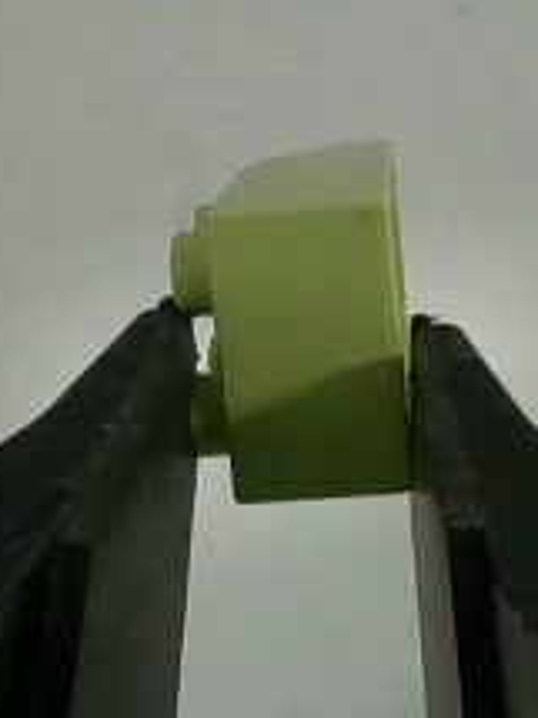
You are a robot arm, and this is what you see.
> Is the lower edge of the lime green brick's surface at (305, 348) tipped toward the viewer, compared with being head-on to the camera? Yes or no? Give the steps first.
Normal (right, down, forward): (-0.16, 0.31, -0.94)
Result: no
